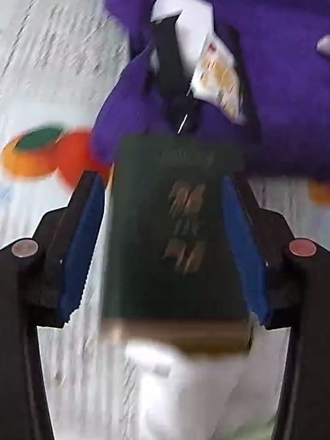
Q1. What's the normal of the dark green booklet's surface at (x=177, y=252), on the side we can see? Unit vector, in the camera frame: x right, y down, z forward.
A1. (0.18, -0.24, -0.95)

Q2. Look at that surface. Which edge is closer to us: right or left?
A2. Left.

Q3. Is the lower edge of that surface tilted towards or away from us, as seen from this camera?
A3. Towards.

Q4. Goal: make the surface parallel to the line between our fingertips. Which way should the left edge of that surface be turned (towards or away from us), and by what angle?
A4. Turn it 10 degrees away from us.

